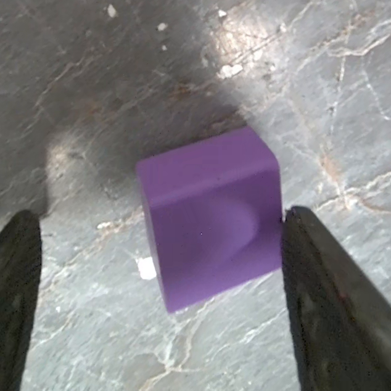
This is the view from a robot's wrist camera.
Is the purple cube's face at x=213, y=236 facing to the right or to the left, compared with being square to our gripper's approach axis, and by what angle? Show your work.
Normal (right, down, forward): x=0.26, y=0.57, z=-0.78
Fingers: x=-0.07, y=-0.77, z=0.64
Result: to the right by 10 degrees
